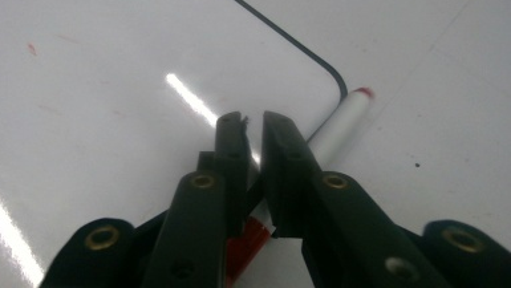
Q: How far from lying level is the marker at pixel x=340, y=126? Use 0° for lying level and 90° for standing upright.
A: 2°.
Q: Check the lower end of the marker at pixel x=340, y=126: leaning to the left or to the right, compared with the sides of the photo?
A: Left.
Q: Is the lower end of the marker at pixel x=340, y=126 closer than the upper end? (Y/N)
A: Y
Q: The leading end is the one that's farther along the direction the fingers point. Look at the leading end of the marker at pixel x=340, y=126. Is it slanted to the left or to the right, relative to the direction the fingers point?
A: Right.
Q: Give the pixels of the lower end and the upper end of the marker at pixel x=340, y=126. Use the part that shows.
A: x=313, y=162 and x=368, y=88
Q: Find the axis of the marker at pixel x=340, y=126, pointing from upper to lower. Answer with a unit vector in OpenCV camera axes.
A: (-0.60, 0.64, -0.48)
